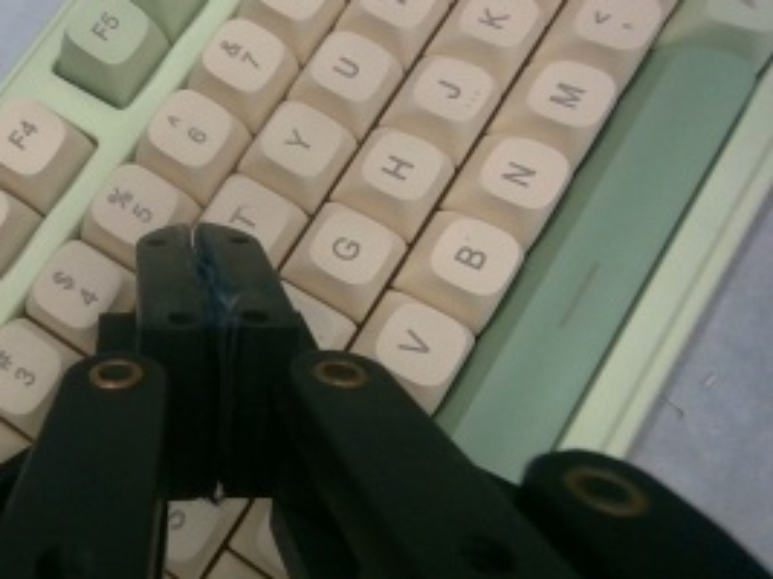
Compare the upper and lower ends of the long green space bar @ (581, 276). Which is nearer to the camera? Lower
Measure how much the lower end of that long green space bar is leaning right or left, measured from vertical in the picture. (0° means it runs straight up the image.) 29 degrees left
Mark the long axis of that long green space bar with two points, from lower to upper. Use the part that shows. (477, 462) and (711, 48)
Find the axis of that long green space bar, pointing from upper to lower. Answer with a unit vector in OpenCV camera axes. (-0.47, 0.81, -0.36)
